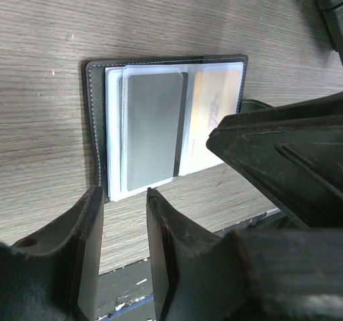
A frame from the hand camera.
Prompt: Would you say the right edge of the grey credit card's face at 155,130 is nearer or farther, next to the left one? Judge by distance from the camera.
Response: farther

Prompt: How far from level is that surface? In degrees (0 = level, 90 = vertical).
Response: 1°

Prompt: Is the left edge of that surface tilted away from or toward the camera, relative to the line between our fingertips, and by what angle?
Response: 32° toward

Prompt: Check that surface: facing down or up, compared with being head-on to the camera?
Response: down

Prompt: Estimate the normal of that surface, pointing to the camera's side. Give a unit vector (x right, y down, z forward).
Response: (0.65, 0.34, -0.68)

